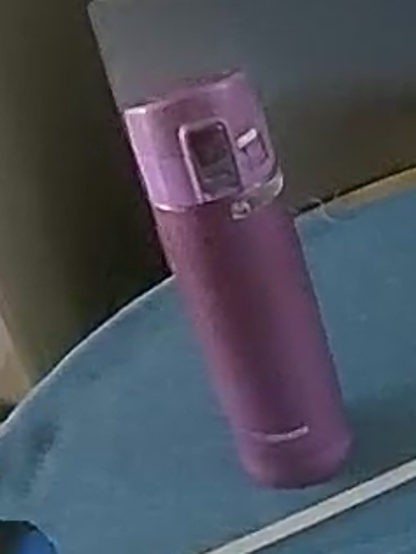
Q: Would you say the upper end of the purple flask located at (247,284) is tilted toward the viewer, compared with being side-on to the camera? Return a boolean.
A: True
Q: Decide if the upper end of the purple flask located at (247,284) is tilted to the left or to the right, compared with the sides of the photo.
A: To the left.
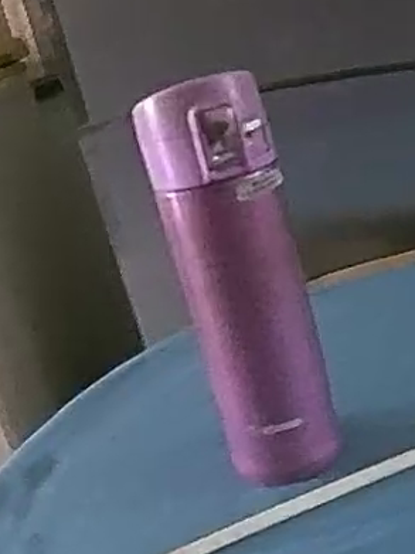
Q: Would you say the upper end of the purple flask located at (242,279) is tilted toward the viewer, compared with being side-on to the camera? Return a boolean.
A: True
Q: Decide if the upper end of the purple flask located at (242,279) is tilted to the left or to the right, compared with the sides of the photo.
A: To the left.
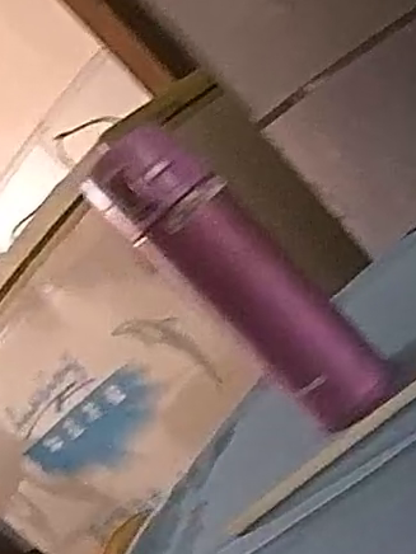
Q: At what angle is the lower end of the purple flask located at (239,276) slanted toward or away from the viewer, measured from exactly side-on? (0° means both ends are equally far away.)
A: 11° away from the viewer.
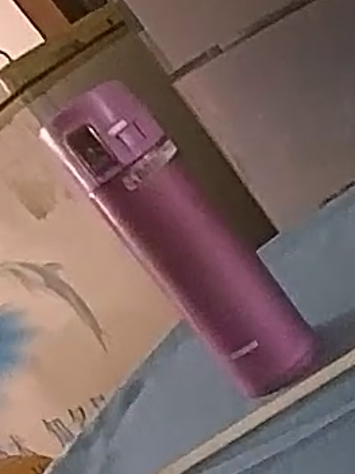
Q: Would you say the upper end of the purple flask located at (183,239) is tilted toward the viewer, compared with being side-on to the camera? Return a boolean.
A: True
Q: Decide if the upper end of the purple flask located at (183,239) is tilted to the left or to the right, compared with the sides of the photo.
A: To the left.
